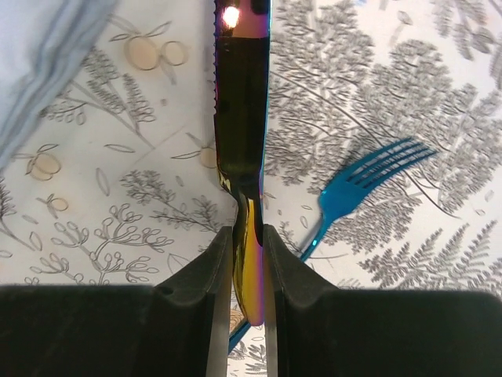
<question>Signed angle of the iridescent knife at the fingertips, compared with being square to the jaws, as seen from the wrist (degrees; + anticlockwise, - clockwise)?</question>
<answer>1</answer>
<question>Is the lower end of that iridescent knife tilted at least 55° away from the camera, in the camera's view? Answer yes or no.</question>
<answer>no</answer>
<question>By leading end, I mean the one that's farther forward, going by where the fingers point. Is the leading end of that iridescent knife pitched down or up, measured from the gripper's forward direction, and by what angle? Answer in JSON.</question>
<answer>{"direction": "up", "degrees": 70}</answer>
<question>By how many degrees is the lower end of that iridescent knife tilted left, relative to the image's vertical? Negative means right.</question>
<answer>-2</answer>
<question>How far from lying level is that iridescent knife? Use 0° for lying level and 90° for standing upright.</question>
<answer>5°</answer>
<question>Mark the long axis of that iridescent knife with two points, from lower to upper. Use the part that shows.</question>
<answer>(250, 325) and (237, 0)</answer>
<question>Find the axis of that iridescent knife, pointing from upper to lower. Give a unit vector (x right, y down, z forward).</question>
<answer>[0.03, 0.87, 0.49]</answer>
